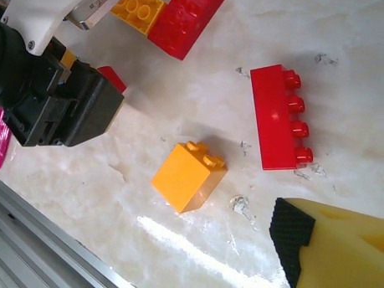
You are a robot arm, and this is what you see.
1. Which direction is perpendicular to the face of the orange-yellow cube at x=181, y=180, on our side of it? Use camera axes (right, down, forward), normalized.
[-0.43, -0.02, -0.90]
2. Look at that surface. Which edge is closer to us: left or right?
right
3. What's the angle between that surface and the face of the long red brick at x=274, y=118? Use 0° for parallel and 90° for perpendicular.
0°
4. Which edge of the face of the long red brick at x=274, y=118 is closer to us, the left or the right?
right
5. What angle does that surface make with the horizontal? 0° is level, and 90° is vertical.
0°
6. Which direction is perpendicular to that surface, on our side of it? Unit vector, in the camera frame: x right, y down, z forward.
[-0.44, -0.02, -0.90]
